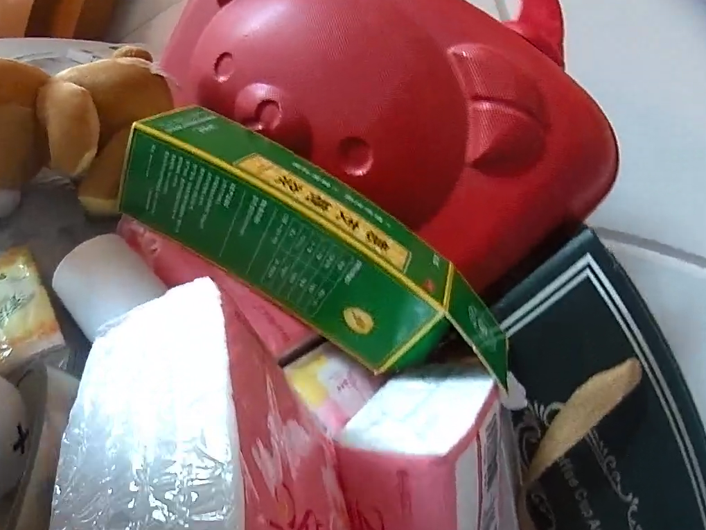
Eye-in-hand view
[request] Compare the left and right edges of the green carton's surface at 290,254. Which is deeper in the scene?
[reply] the left edge
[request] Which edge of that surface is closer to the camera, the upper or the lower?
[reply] the upper edge
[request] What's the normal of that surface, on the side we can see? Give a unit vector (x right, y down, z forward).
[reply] (-0.26, 0.40, -0.88)
